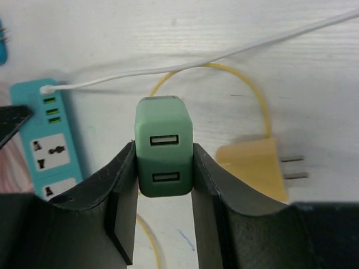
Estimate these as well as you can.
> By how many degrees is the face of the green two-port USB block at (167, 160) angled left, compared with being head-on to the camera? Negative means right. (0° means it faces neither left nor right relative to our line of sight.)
-3
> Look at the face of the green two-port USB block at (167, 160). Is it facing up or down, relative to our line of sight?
down
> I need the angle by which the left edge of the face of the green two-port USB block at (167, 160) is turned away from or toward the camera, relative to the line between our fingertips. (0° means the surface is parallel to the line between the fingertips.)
3° toward
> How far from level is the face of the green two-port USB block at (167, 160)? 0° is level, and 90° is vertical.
34°
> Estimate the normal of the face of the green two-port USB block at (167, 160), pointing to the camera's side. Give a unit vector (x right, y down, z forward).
[0.09, 0.32, -0.94]
